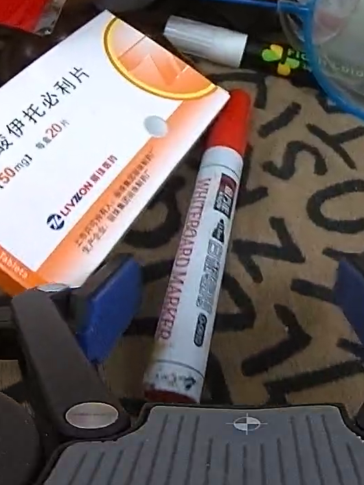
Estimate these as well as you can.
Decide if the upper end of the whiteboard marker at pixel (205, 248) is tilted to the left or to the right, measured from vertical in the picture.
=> To the right.
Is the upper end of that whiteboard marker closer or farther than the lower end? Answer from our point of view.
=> Farther.
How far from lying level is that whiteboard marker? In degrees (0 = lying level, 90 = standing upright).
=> 0 degrees.
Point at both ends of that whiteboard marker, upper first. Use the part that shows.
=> (235, 89) and (177, 405)
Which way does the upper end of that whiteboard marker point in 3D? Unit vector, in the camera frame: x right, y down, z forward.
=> (0.18, -0.80, 0.57)
